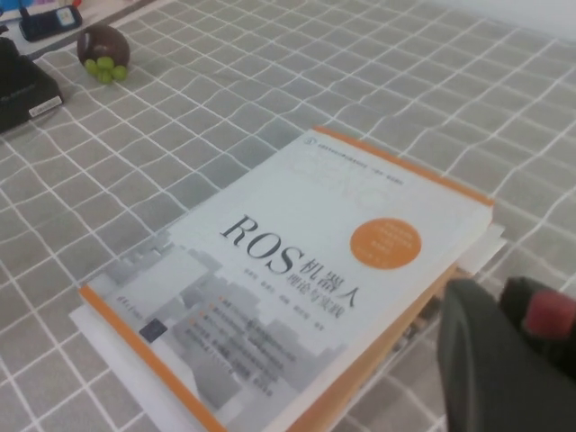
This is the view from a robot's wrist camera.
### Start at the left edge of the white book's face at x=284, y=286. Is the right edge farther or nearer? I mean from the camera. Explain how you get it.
Normal (right, down, forward): (-0.12, -0.71, -0.69)
Result: nearer

